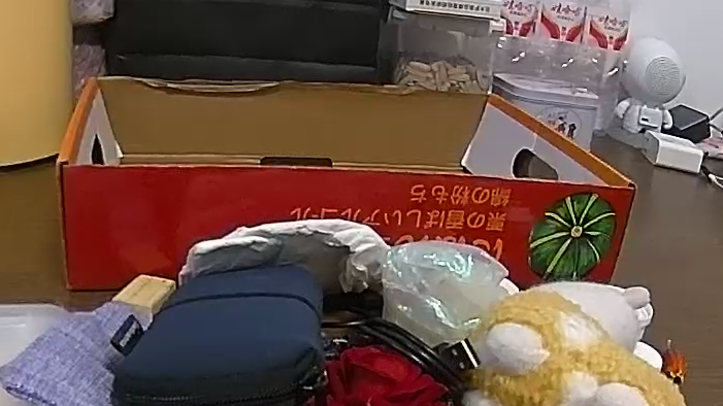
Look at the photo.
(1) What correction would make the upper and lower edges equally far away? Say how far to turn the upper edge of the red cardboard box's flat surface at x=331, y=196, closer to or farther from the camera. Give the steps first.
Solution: Normal (right, down, forward): [0.21, 0.41, -0.89]
Result: turn it farther from the camera by 24°
